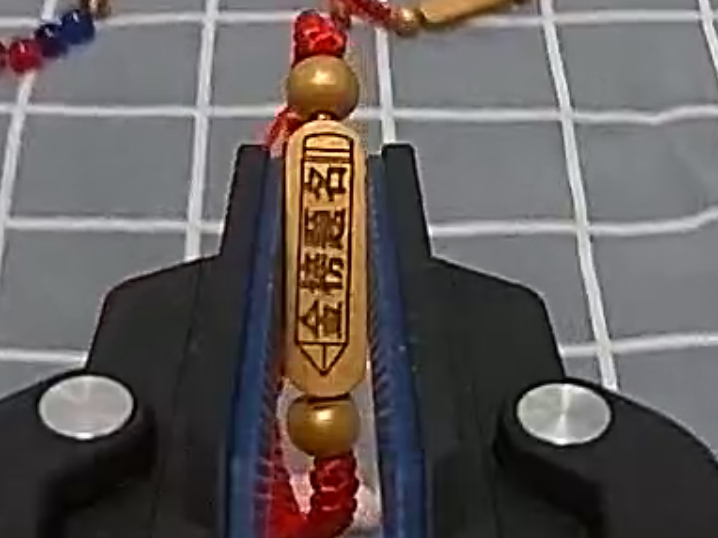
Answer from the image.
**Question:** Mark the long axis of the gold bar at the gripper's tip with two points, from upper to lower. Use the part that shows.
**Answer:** <322, 121> and <325, 397>

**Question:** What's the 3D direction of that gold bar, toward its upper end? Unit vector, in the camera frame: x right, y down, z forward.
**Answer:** (-0.01, -1.00, -0.08)

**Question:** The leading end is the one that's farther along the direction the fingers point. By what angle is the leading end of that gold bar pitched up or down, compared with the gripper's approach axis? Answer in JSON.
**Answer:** {"direction": "up", "degrees": 61}

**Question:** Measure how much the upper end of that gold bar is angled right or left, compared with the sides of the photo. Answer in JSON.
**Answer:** {"direction": "left", "degrees": 1}

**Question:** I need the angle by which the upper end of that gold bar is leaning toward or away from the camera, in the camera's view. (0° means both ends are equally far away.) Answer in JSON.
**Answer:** {"direction": "toward", "degrees": 4}

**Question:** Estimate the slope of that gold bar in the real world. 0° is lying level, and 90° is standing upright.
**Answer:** 37°.

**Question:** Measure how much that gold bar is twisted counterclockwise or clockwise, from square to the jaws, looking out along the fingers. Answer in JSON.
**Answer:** {"direction": "counterclockwise", "degrees": 1}

